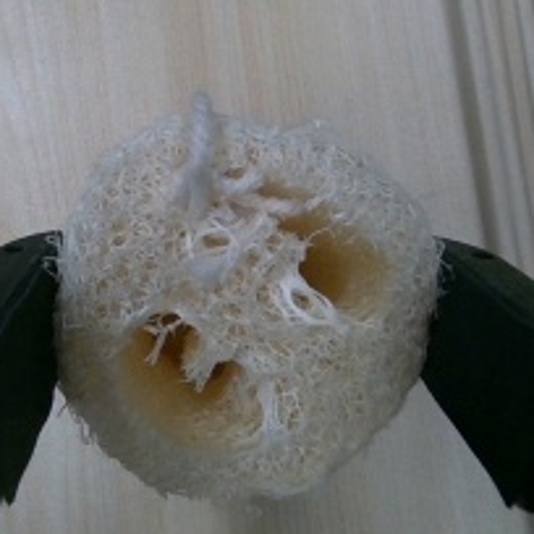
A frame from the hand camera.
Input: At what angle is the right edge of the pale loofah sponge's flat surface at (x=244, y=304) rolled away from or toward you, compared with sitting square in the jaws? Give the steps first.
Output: Normal (right, down, forward): (0.16, 0.22, -0.96)
Line between the fingertips: (0.99, 0.00, 0.15)
Result: away by 1°
